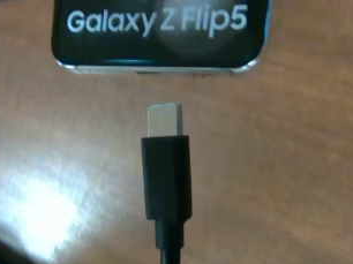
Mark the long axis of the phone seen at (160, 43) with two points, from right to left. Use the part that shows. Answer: (267, 44) and (50, 42)
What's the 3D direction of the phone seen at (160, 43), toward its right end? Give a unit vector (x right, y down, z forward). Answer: [0.95, 0.08, -0.31]
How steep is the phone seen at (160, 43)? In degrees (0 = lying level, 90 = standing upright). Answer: 10 degrees
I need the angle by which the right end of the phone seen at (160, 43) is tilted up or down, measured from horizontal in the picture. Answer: 0 degrees
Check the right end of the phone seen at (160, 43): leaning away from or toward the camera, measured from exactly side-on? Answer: toward
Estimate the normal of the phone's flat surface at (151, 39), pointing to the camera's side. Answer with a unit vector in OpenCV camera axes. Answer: [-0.29, -0.12, -0.95]
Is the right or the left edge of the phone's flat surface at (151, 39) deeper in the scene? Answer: left
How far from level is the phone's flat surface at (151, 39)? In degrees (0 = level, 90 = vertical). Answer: 11 degrees
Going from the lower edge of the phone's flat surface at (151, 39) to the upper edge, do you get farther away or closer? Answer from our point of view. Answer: farther away
